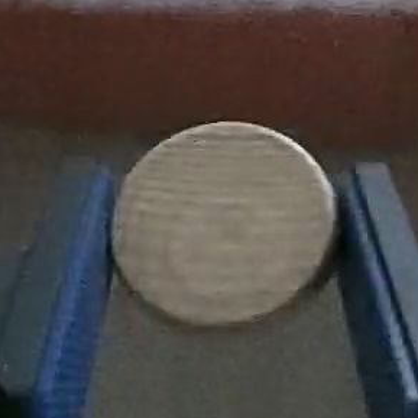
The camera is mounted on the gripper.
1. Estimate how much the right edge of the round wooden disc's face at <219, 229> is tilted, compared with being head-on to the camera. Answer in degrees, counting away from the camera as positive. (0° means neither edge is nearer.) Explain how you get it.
Normal (right, down, forward): x=-0.13, y=-0.33, z=-0.94
Result: -7
